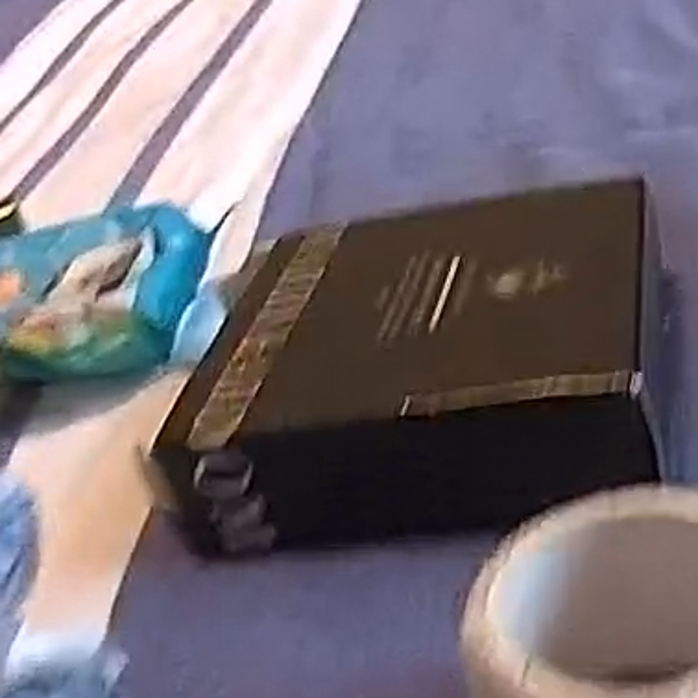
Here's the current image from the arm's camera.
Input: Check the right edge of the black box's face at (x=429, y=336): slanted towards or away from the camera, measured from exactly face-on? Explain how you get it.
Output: Normal (right, down, forward): [-0.28, -0.84, -0.46]
Result: towards
